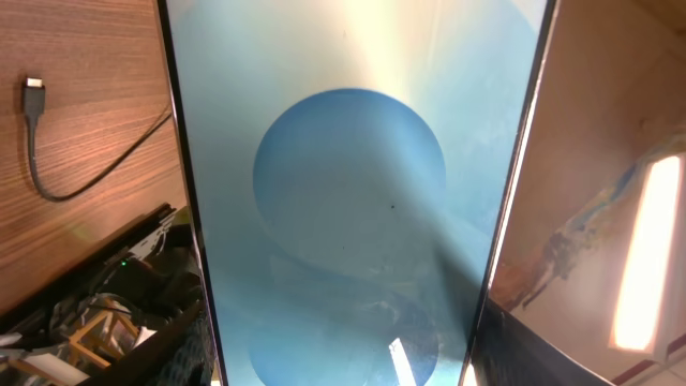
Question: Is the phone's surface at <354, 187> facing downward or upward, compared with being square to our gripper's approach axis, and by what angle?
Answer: up by 5°

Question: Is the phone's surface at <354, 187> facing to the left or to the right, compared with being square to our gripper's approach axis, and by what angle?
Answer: 0°

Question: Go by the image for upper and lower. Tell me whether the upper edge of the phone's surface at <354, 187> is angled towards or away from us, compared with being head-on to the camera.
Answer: towards

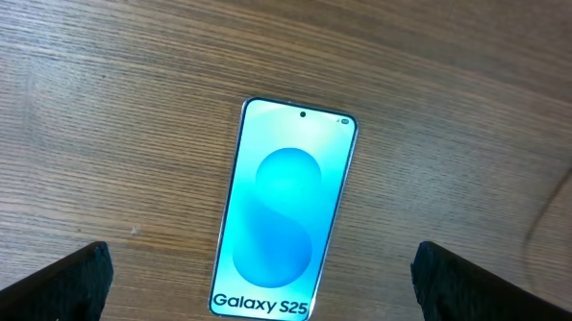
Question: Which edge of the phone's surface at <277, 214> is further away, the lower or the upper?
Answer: lower

